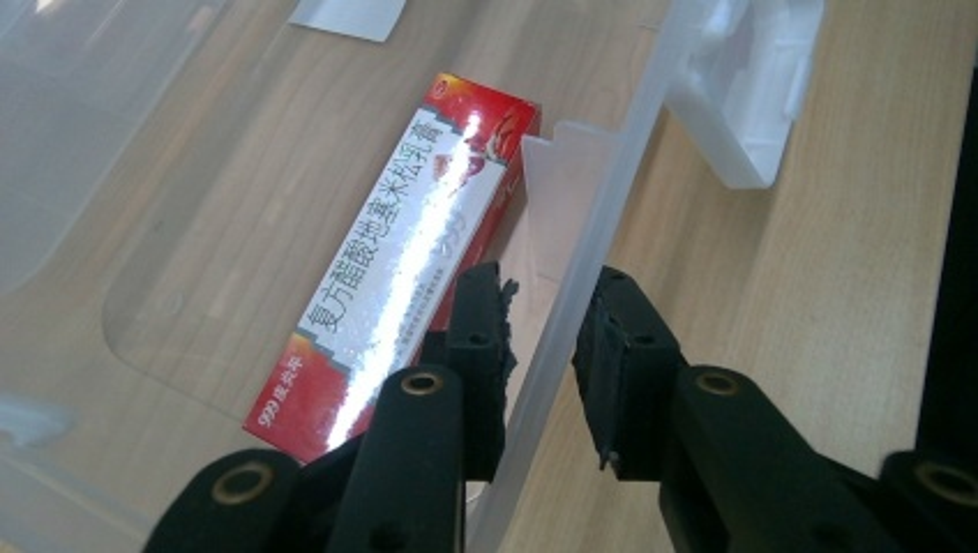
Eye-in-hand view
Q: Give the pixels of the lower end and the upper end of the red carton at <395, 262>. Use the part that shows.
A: <290, 454> and <496, 79>
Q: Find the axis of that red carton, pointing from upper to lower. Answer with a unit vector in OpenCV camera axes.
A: (-0.44, 0.88, -0.19)
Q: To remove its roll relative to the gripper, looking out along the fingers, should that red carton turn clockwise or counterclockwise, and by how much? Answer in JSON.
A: {"turn": "counterclockwise", "degrees": 30}
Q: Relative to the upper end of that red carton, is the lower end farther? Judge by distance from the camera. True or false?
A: false
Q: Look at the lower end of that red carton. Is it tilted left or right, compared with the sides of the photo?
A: left
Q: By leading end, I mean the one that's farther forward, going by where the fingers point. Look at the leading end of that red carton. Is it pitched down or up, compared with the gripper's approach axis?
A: up
